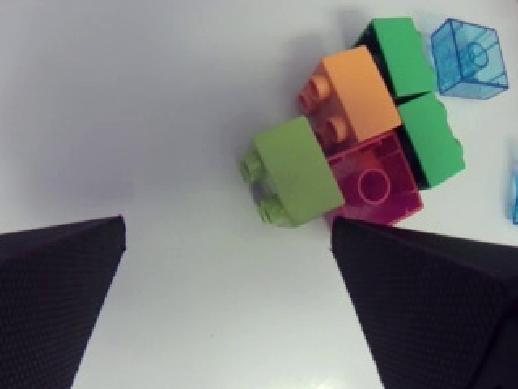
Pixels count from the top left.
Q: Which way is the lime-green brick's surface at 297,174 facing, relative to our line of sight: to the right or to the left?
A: To the right
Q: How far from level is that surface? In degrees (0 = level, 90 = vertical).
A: 2 deg
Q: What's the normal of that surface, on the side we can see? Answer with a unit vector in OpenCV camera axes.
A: (0.09, -0.08, -0.99)
